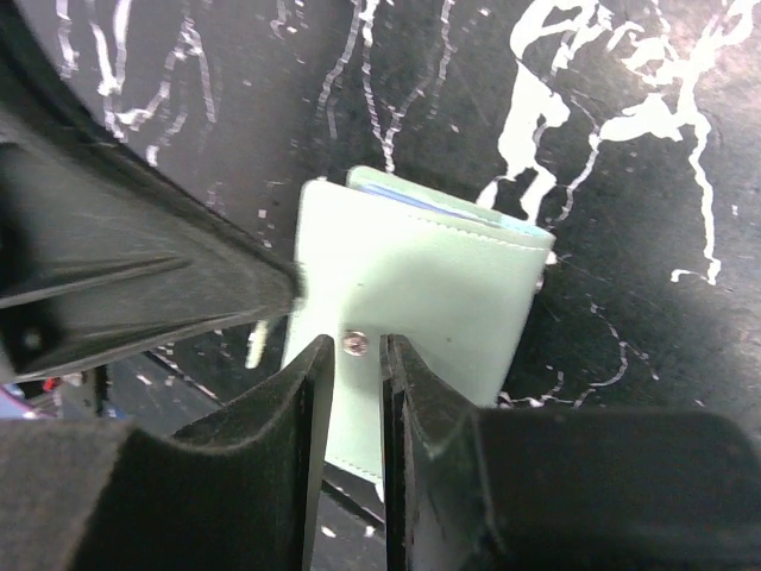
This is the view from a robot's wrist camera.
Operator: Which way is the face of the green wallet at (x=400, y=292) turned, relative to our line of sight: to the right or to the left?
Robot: Left.
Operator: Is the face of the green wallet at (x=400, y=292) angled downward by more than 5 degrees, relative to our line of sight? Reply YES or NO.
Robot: YES
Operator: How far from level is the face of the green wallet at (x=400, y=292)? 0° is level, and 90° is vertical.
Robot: 11 degrees.
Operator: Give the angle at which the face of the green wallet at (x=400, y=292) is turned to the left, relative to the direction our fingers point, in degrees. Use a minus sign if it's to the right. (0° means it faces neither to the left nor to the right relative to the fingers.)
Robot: 24
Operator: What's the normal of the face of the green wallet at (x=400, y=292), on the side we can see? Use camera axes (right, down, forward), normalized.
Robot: x=-0.33, y=0.28, z=-0.90
